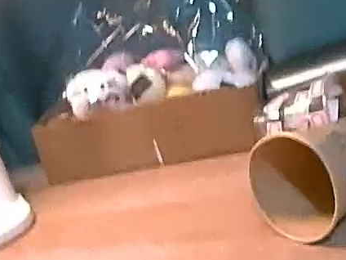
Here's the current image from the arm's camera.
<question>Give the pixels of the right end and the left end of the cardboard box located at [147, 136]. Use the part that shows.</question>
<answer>[261, 116] and [35, 159]</answer>
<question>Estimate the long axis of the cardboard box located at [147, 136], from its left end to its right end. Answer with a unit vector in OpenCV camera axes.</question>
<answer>x=0.94, y=-0.16, z=-0.32</answer>
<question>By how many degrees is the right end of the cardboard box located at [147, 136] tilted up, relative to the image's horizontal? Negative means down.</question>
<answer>11</answer>
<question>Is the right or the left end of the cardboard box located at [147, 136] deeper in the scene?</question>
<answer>Left</answer>
